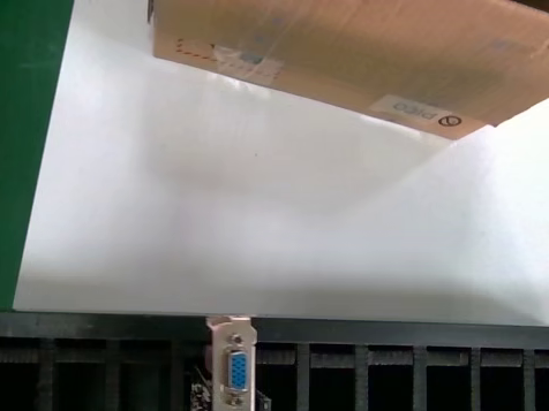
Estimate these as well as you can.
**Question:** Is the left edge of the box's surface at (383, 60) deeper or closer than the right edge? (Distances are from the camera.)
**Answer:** deeper

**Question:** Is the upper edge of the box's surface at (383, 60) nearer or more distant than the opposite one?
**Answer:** nearer

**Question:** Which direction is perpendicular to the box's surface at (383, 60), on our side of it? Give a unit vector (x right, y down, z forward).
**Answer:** (-0.19, 0.94, -0.28)

